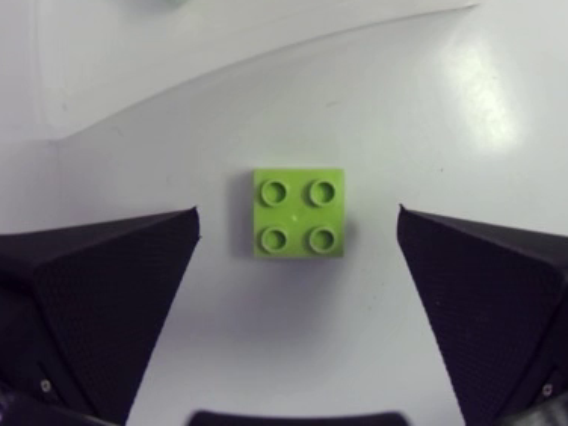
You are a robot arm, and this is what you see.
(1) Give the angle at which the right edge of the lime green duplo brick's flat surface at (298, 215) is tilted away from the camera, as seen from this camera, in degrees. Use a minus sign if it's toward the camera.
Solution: 0
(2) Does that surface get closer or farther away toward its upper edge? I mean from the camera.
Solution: Closer.
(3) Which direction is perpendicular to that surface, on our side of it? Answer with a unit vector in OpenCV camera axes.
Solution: (-0.05, 0.19, -0.98)
